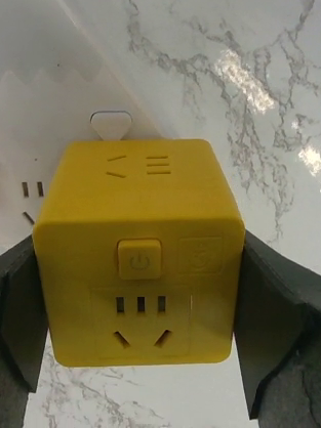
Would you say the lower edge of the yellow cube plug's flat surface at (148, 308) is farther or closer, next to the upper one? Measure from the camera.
Farther.
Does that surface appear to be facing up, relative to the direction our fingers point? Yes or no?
Yes.
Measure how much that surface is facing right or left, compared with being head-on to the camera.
2° right.
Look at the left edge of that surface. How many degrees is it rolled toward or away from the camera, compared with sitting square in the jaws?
1° toward the camera.
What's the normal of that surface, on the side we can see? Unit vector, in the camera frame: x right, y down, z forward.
(0.06, 0.47, -0.88)
